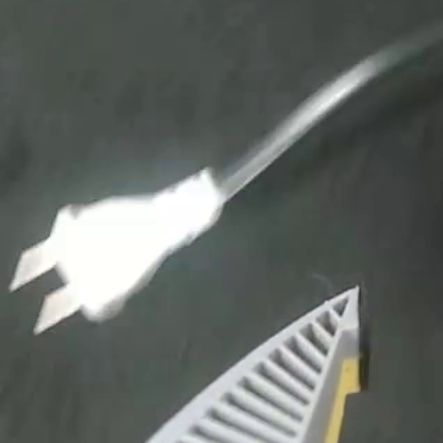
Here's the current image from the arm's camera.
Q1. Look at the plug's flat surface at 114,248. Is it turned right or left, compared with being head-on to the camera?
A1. left

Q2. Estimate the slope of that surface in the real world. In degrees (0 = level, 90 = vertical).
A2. 2°

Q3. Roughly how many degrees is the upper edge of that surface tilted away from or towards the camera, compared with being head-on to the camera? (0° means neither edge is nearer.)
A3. towards by 2°

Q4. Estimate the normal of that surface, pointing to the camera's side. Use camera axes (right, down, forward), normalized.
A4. [-0.34, -0.01, -0.94]

